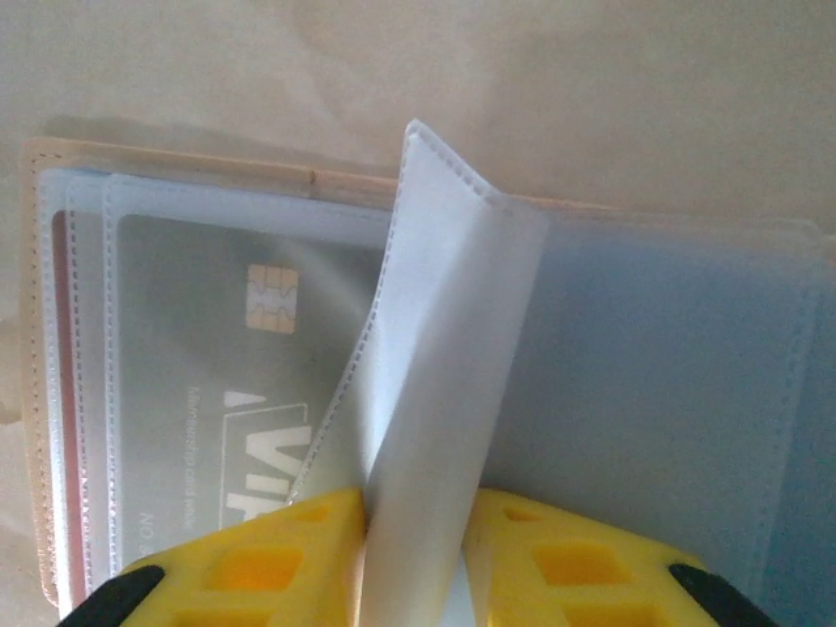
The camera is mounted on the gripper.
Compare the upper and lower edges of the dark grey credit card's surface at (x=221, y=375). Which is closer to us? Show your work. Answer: Normal (right, down, forward): (-0.19, 0.18, -0.96)
Result: The upper edge
